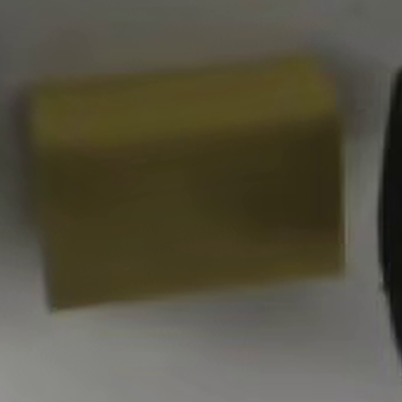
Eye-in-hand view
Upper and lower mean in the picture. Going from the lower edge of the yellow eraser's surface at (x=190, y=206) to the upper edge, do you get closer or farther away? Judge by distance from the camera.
closer
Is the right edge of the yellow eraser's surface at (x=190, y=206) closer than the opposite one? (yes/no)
no
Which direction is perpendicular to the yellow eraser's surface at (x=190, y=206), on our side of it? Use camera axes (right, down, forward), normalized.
(0.17, 0.54, -0.82)
